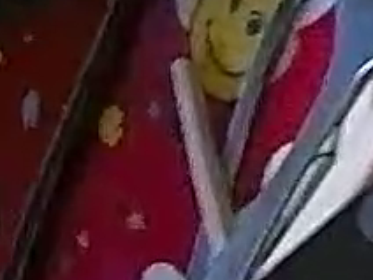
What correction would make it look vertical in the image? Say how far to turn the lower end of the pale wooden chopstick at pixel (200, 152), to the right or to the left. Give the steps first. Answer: Ends: lower (225, 247); upper (179, 55)
Result: turn it to the left by 14 degrees
